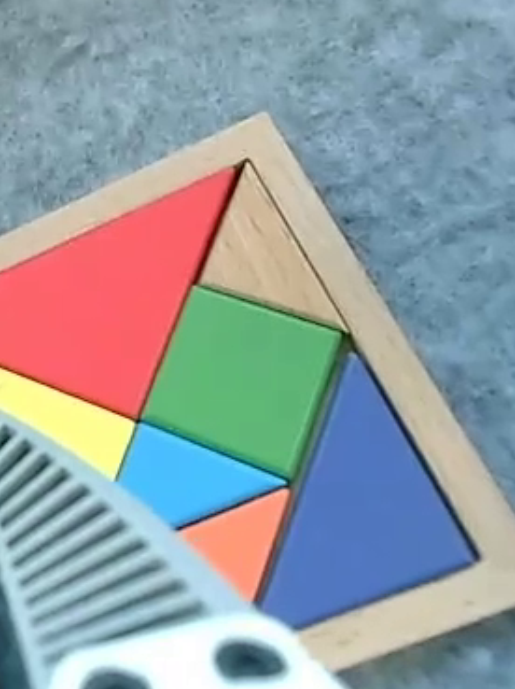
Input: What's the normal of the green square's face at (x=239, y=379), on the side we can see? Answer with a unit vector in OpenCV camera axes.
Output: [0.05, -0.25, -0.97]
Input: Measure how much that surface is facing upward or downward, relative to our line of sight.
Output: 12 deg upward.
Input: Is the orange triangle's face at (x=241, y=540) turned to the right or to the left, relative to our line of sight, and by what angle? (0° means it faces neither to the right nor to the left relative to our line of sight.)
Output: 4 deg to the right.
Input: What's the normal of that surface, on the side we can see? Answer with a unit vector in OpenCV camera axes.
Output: [0.08, -0.21, -0.97]
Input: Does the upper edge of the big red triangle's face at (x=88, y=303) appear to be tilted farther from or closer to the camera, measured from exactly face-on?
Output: Farther from the camera.
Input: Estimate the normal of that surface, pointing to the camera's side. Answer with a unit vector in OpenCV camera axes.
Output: [0.03, -0.26, -0.97]
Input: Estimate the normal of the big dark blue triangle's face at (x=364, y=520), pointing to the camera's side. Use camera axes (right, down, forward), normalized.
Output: [0.07, -0.23, -0.97]
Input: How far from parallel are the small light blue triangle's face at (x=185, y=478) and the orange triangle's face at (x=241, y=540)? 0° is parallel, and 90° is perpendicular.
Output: 3 deg.
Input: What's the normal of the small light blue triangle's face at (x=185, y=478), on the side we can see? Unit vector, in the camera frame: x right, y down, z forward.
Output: [0.04, -0.24, -0.97]
